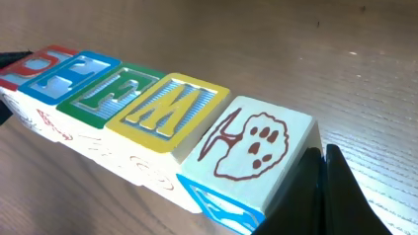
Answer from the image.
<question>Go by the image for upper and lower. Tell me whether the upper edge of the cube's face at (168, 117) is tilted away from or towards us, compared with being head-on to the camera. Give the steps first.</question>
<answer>Normal (right, down, forward): (-0.33, -0.69, -0.64)
Result: Away from us</answer>
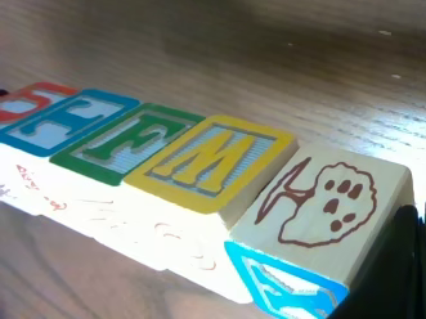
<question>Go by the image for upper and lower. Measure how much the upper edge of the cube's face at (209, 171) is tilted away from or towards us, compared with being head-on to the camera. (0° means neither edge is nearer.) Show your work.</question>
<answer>Normal (right, down, forward): (-0.31, -0.77, -0.55)
Result: Away from us by 53 degrees</answer>
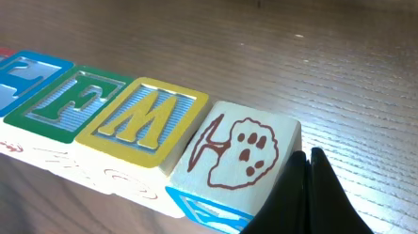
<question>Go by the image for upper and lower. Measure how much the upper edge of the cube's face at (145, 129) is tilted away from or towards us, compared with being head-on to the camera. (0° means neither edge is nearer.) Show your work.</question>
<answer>Normal (right, down, forward): (-0.25, -0.64, -0.72)
Result: Away from us by 42 degrees</answer>
